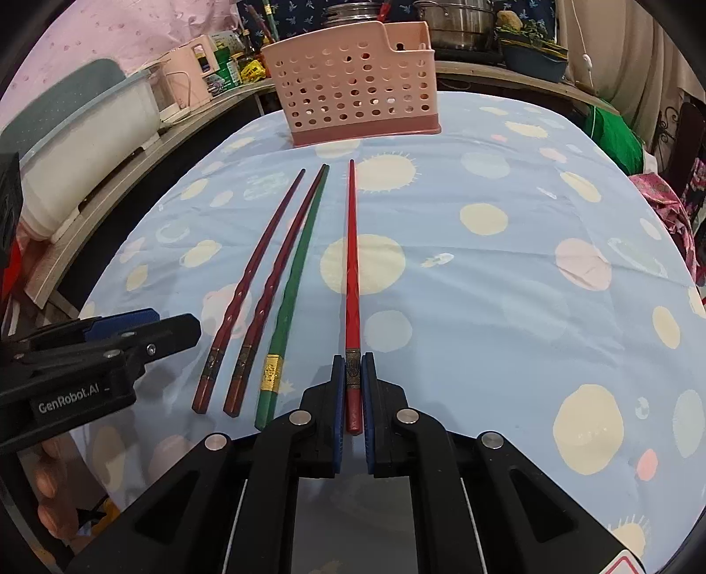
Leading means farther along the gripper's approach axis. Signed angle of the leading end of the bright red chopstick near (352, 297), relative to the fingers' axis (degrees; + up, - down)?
38
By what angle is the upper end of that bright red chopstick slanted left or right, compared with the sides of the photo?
1° left
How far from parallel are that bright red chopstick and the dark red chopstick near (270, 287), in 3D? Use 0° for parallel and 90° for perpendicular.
9°
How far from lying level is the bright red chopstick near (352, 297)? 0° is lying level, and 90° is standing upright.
1°
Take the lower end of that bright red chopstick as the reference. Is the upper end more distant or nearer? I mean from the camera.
More distant
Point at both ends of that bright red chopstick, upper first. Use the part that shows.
(351, 160) and (354, 434)
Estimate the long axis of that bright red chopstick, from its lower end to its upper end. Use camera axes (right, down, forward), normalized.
x=-0.01, y=-0.78, z=0.63
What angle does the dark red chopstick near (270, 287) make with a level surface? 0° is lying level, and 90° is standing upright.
1°
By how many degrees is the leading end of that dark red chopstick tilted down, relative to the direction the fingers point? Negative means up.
-40
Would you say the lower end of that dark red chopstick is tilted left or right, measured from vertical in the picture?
Left
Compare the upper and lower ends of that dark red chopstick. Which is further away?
The upper end
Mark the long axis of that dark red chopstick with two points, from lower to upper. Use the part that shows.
(229, 415) and (325, 164)
